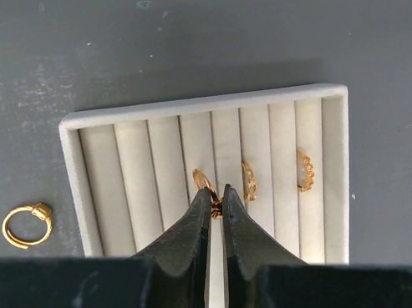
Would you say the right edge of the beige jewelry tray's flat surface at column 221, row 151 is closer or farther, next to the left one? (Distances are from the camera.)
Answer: farther
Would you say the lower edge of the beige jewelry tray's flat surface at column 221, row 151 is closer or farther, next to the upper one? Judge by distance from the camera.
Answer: farther
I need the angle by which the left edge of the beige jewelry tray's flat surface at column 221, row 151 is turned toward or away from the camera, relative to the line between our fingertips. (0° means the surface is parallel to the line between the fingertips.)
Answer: 15° toward
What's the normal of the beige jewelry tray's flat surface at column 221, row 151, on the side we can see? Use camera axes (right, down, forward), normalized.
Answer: x=0.22, y=0.22, z=-0.95
